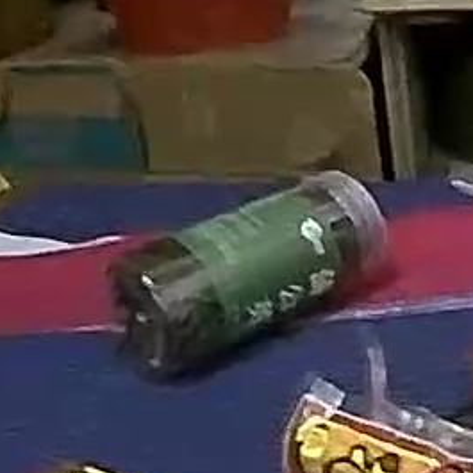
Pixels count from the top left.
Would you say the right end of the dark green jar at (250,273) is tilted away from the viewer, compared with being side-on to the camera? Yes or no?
yes
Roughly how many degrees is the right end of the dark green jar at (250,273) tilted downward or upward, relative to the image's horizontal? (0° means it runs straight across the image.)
27° upward
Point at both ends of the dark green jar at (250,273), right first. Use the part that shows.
(379,206) and (121,339)
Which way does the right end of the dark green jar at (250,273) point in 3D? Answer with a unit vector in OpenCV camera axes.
(0.77, -0.38, 0.51)
